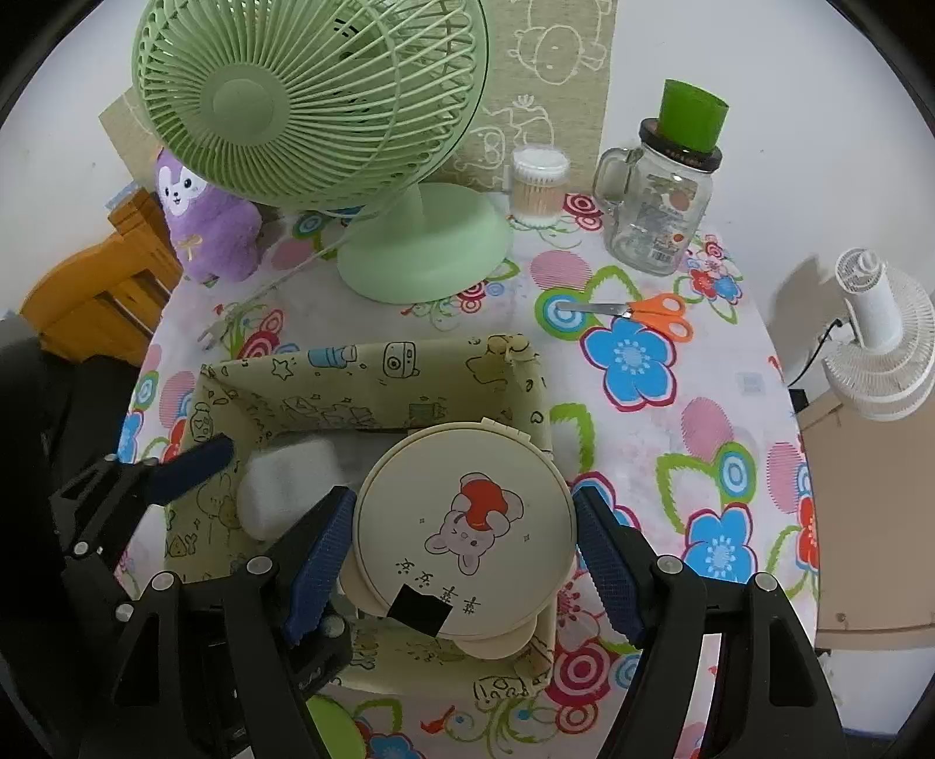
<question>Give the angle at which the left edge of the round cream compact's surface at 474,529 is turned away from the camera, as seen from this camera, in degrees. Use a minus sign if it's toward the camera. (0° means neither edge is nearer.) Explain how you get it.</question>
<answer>Normal (right, down, forward): [-0.02, -0.35, -0.94]
Result: 0</answer>
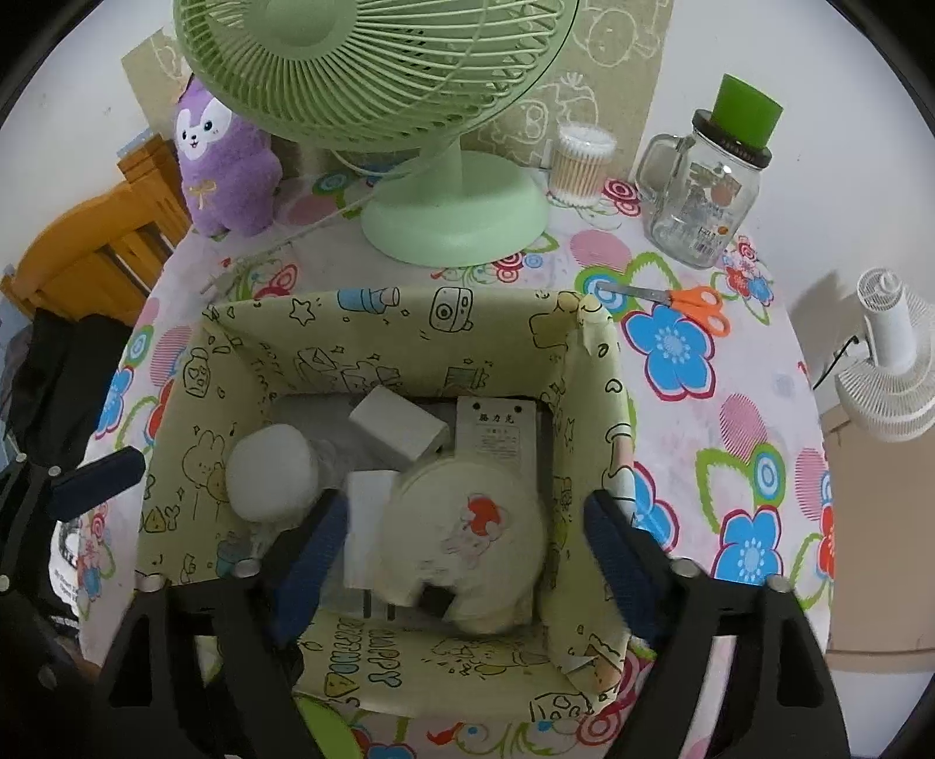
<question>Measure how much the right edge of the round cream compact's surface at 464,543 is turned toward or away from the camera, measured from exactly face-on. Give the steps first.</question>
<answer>Normal (right, down, forward): [0.04, -0.45, -0.89]
Result: 2° away from the camera</answer>
